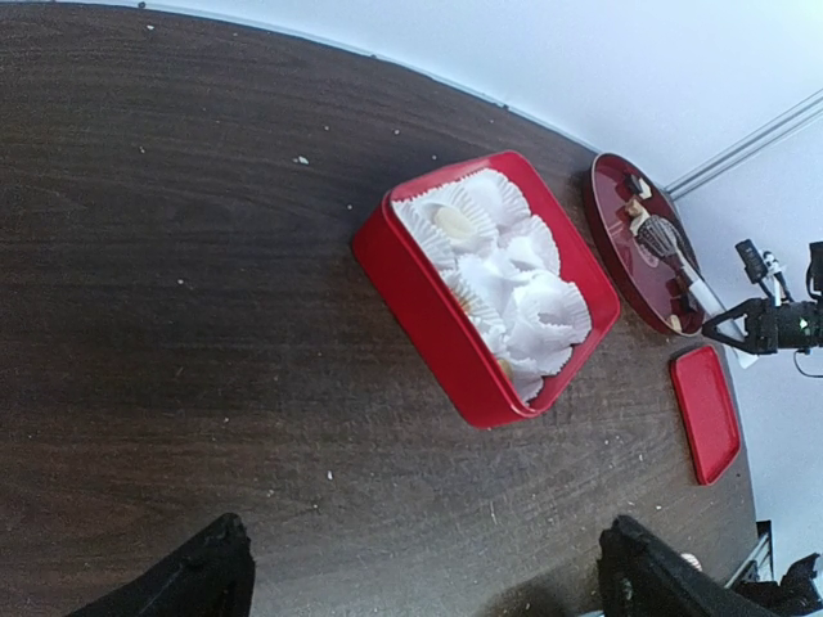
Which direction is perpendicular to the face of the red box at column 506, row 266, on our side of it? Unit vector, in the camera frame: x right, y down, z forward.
(0.47, -0.35, -0.81)

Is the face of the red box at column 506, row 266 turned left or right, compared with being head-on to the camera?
right

